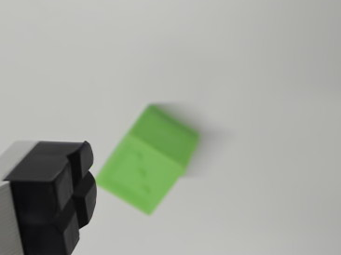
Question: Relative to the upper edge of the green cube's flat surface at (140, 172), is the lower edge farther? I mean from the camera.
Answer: yes

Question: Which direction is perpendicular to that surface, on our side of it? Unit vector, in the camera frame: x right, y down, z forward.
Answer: (-0.25, 0.55, -0.80)

